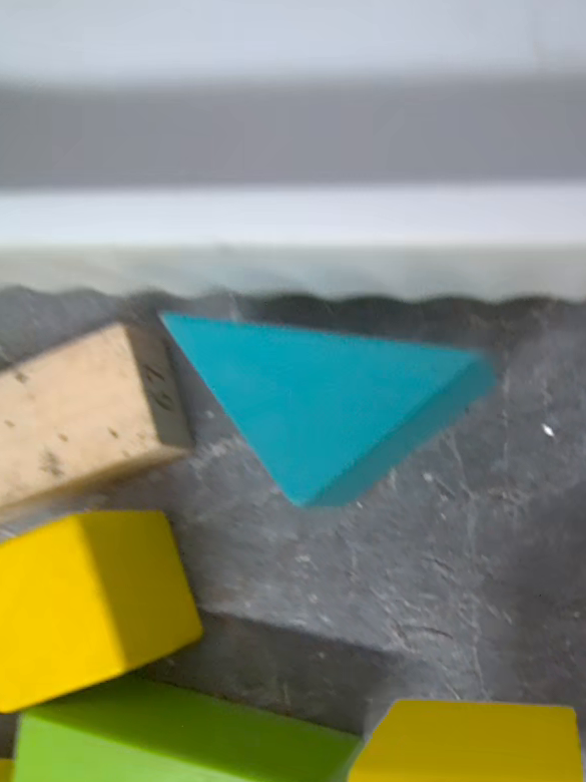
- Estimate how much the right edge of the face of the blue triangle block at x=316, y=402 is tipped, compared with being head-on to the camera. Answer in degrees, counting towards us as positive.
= 21
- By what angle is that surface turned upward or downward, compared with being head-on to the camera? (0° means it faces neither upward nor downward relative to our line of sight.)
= Up by 8°
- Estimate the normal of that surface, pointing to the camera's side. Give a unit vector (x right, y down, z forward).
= [-0.38, -0.15, -0.91]
